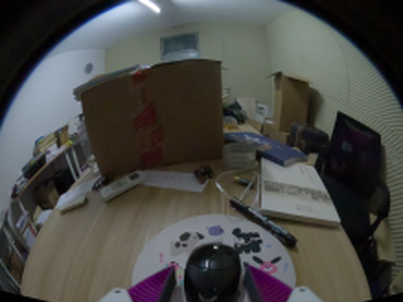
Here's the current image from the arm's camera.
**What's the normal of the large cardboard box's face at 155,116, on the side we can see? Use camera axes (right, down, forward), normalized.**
x=0.11, y=0.35, z=-0.93

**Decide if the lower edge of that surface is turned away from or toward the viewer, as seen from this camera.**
Away from the viewer

